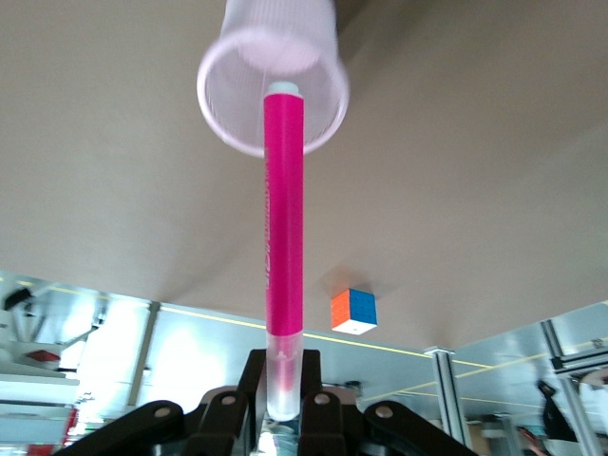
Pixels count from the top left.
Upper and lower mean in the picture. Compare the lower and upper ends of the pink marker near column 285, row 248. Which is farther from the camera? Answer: Lower.
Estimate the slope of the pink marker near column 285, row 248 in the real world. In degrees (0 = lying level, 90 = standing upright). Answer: 40°.
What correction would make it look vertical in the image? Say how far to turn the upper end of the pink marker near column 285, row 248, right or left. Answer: 0°.
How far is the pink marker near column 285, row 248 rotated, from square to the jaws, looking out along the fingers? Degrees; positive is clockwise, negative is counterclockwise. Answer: 2
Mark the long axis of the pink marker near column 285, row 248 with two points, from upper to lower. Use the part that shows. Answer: column 286, row 83 and column 285, row 420
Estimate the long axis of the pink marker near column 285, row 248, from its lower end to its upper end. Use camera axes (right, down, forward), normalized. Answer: (0.02, -0.96, -0.28)
